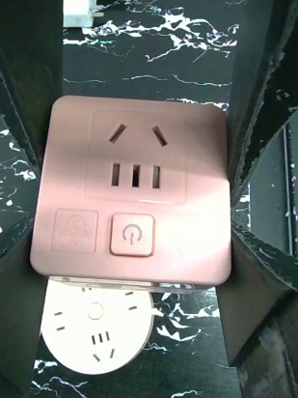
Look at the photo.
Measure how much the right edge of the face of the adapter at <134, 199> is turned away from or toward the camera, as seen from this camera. Away from the camera by 1°
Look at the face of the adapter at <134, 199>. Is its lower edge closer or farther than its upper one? Closer
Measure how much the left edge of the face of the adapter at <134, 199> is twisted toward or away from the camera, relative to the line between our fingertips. Toward the camera by 1°
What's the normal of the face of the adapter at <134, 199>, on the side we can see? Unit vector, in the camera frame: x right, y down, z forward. (0.06, -0.27, -0.96)
